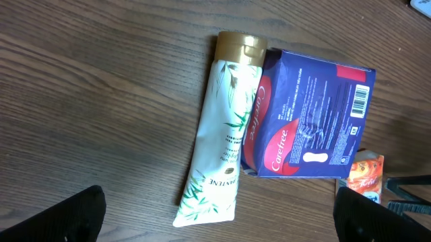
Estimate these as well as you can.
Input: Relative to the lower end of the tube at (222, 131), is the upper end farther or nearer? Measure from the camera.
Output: nearer
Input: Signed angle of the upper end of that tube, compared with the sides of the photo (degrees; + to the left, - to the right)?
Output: -12
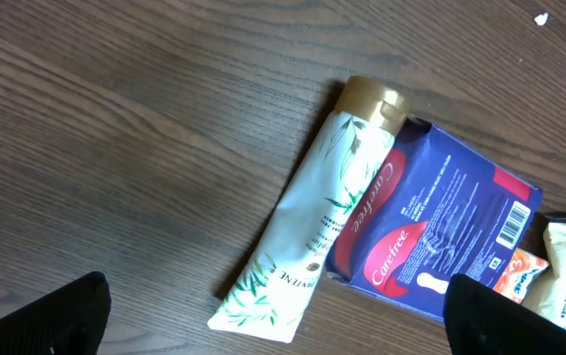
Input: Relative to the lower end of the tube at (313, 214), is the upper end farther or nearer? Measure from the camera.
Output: nearer
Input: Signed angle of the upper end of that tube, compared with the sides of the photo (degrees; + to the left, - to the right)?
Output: -28
